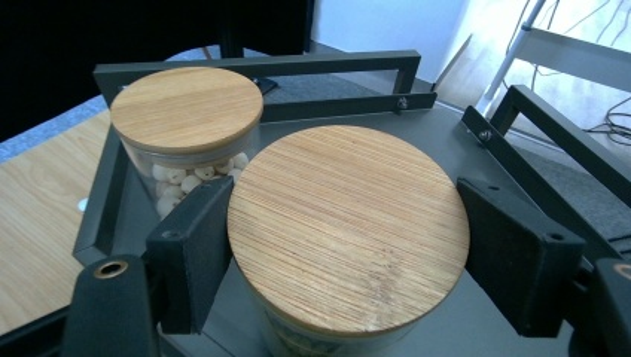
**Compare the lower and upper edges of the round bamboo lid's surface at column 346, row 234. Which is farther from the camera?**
Upper

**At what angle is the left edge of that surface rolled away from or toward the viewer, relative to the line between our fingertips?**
2° toward

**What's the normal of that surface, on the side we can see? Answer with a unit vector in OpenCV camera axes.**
[0.04, -0.63, -0.77]

